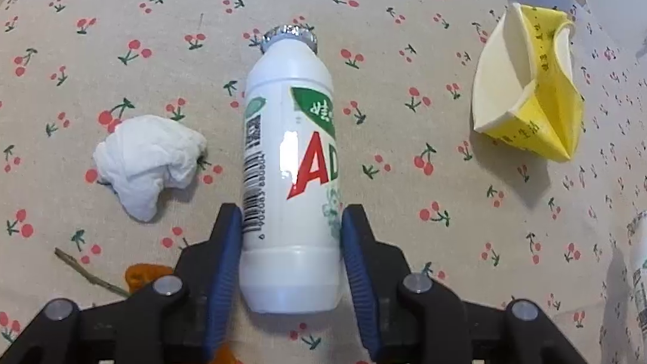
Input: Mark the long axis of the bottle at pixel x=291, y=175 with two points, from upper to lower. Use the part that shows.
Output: x=290, y=34 and x=293, y=314
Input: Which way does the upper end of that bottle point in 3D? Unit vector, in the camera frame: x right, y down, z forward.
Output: x=-0.05, y=-0.94, z=0.34
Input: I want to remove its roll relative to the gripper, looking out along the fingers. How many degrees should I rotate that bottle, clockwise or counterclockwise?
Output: Turn it 1 degree clockwise
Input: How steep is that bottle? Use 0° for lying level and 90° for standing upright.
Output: 1 degree
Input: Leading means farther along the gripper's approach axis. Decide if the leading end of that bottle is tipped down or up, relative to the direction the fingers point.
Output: Up
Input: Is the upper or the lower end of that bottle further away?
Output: Upper
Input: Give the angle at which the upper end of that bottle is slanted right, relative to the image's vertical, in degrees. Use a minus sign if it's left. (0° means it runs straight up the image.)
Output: -1
